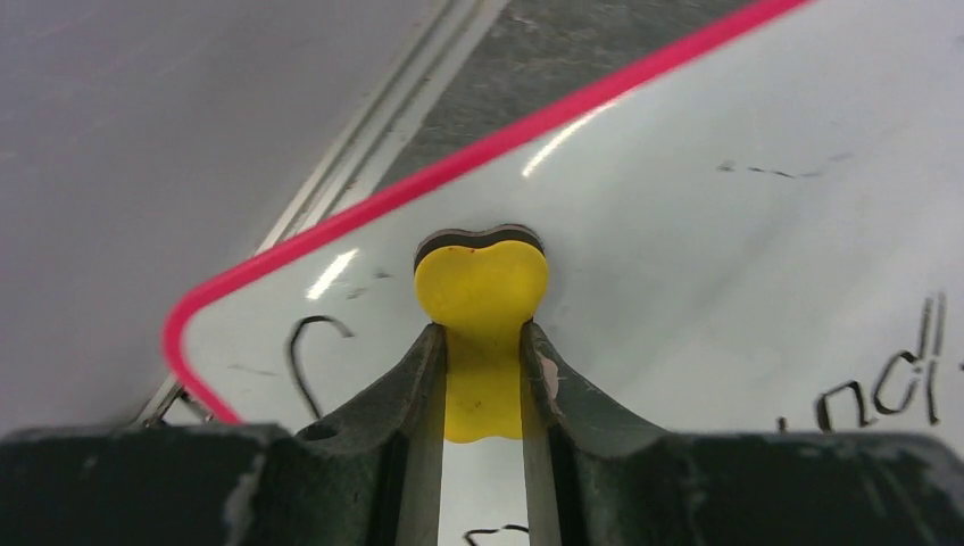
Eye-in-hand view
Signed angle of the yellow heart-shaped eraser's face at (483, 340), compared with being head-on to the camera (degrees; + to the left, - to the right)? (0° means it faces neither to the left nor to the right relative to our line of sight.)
-2
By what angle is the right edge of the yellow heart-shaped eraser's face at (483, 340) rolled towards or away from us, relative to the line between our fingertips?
Away by 3 degrees.
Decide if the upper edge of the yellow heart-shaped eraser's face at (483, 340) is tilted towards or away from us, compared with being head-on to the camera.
Towards.
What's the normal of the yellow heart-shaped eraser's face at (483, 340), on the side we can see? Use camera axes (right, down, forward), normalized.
x=0.03, y=0.31, z=-0.95
